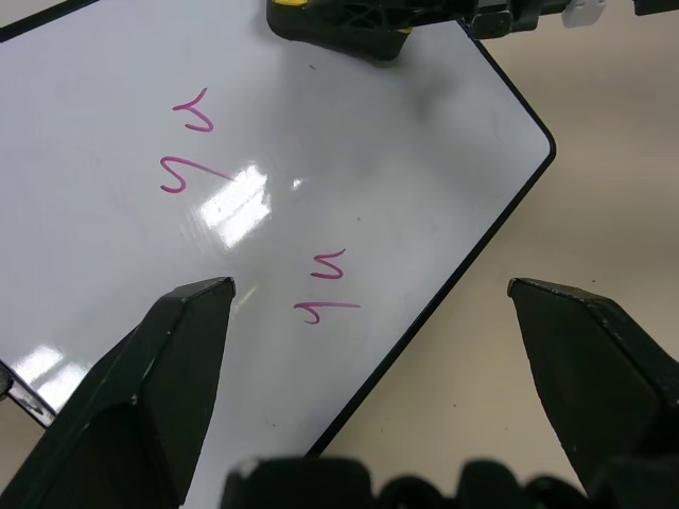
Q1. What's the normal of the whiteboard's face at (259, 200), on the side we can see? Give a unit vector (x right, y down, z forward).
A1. [0.34, -0.24, -0.91]

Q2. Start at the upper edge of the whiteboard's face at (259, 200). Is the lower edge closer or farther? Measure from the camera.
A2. Closer.

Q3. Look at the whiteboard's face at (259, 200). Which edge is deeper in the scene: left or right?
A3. The right edge.

